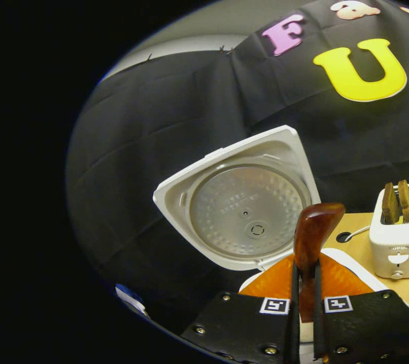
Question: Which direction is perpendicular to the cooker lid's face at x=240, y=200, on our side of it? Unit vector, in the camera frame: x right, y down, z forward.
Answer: [-0.19, 0.32, -0.93]

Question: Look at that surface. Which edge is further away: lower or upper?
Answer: lower

